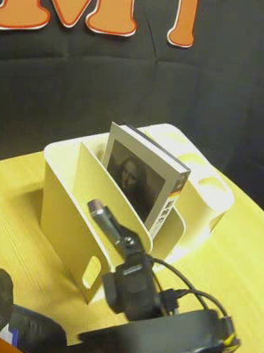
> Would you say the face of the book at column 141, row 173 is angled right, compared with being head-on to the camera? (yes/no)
no
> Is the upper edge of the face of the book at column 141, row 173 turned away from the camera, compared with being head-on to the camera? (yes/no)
no
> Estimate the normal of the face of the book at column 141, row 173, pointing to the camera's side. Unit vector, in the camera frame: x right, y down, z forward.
[-0.72, 0.19, -0.67]
